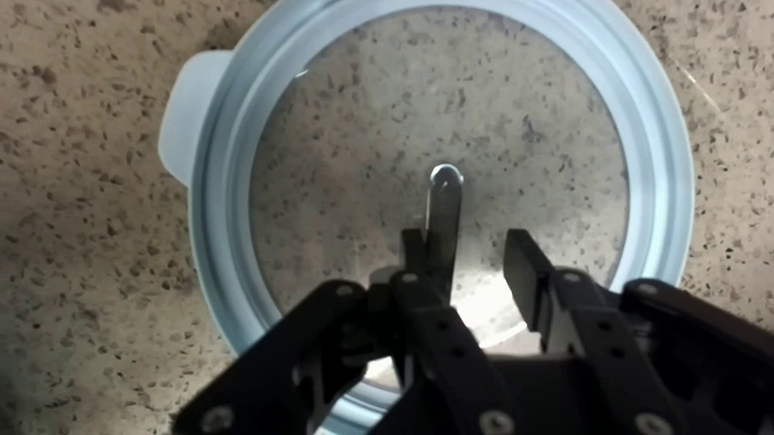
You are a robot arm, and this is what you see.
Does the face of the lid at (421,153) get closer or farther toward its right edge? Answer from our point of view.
farther
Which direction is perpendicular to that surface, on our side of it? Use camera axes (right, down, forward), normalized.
(0.14, 0.10, -0.98)
